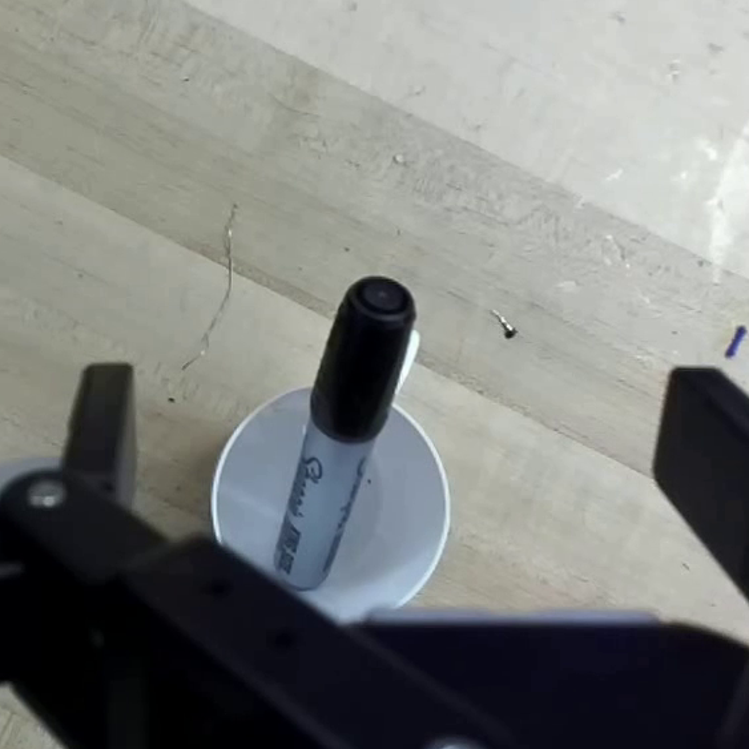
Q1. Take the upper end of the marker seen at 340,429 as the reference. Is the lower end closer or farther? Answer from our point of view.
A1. farther

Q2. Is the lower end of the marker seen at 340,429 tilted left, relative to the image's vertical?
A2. yes

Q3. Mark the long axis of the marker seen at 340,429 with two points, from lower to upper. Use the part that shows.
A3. 293,586 and 385,278

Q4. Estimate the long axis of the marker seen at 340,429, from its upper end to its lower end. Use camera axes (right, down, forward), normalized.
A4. [-0.22, 0.68, 0.70]

